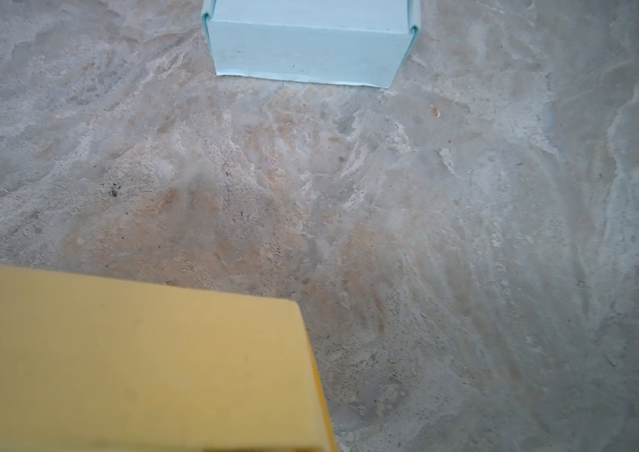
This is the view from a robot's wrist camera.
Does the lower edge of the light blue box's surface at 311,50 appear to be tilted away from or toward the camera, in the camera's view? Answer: away
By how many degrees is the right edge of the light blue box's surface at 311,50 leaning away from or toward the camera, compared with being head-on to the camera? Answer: 2° toward
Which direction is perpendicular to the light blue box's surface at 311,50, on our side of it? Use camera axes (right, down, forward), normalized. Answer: [-0.05, 0.91, -0.42]
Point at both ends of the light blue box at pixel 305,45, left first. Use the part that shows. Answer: 204,42 and 414,49
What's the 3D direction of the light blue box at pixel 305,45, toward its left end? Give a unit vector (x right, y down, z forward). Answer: [-0.99, -0.10, -0.11]
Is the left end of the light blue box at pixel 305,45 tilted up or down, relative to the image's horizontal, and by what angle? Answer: 2° up
